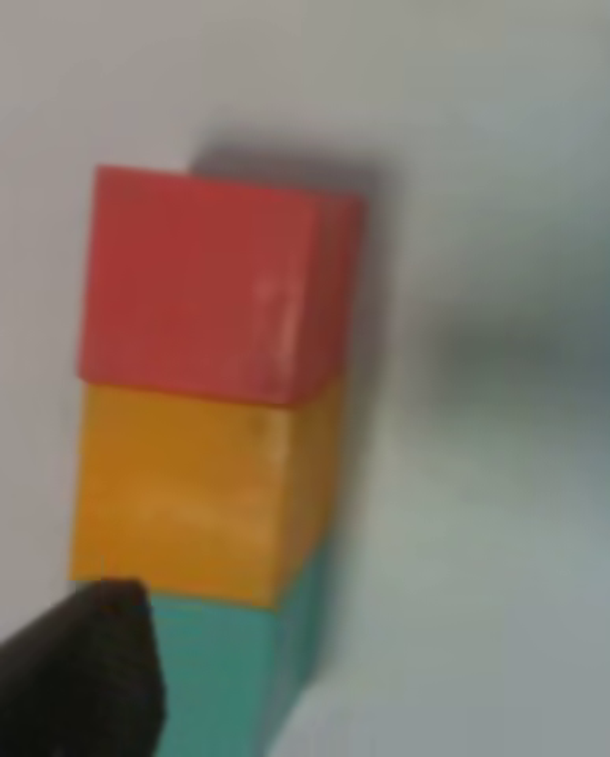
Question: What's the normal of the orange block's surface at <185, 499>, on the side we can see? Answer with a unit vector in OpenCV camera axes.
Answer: (-0.24, 0.11, -0.96)

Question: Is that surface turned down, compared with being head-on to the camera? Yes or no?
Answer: yes

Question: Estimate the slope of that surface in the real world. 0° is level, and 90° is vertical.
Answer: 3 deg

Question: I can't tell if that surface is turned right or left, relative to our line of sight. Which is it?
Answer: left

